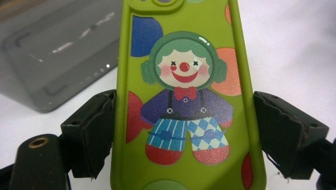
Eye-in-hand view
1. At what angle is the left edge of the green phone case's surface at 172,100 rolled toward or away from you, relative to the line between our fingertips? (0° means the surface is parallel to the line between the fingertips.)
1 degree toward
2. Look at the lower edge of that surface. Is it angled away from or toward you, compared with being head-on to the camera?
toward
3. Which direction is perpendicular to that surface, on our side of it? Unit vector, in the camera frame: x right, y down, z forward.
[0.01, -0.28, -0.96]
